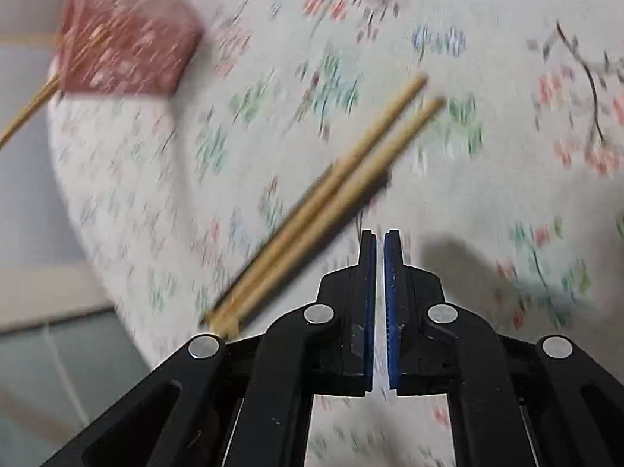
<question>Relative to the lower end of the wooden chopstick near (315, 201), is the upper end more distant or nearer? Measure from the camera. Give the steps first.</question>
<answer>Ends: upper (425, 76); lower (207, 326)
Axis, lower to upper (right, down, forward): (0.53, -0.57, -0.63)
Result: Nearer.</answer>
